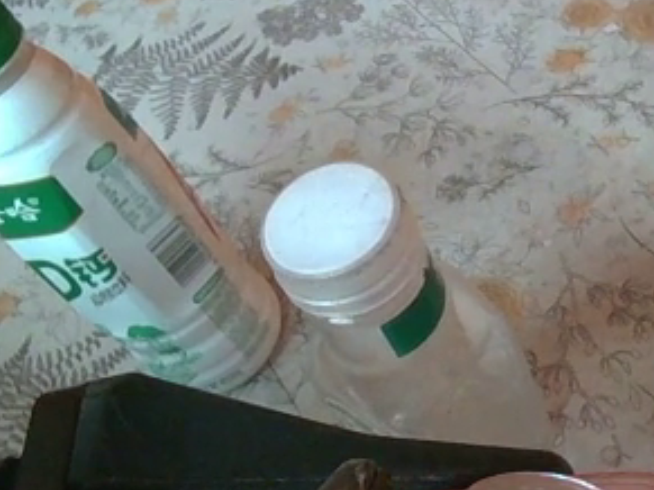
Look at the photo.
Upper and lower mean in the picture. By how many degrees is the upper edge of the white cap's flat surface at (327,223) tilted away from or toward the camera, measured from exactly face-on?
Away by 35°
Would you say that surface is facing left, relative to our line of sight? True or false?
True
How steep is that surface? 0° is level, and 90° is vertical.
4°
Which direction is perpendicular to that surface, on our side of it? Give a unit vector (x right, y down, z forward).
x=-0.36, y=-0.52, z=-0.78
